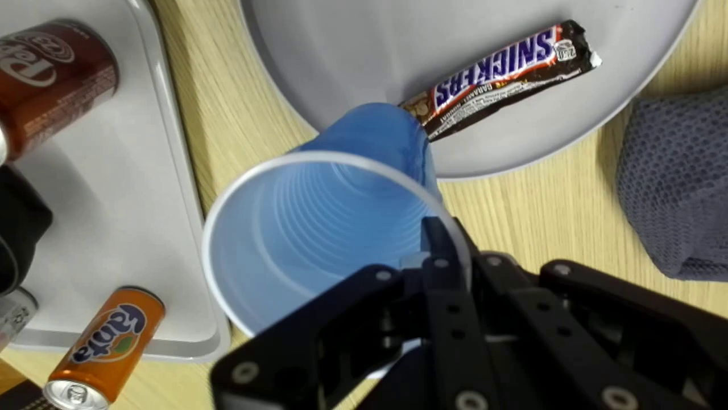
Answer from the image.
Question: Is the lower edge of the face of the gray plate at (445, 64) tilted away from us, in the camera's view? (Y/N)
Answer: Y

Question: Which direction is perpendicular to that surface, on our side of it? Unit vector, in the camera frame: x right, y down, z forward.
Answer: (-0.09, 0.54, -0.84)

